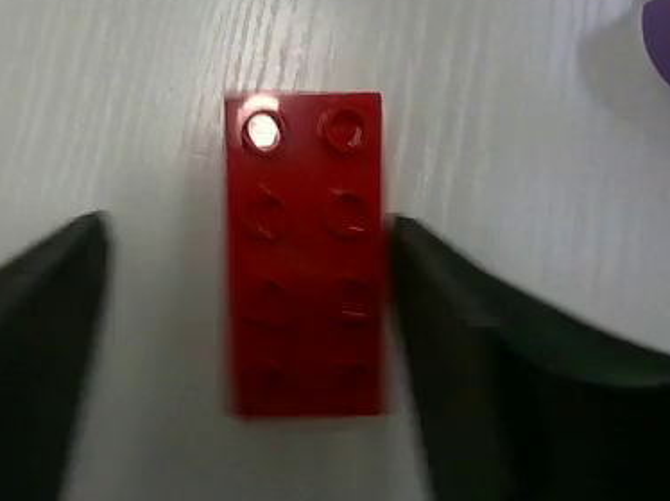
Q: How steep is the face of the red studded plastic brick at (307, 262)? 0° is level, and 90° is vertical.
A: 3°.
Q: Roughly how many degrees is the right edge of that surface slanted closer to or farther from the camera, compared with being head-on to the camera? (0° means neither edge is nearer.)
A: Farther from the camera by 3°.
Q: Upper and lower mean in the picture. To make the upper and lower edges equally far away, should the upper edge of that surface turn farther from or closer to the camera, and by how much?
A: Turn it farther from the camera by 7°.
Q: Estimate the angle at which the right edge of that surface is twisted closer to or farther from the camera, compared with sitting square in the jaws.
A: 0°.
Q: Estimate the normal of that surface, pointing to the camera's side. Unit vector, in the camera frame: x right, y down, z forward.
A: (0.08, 0.10, -0.99)
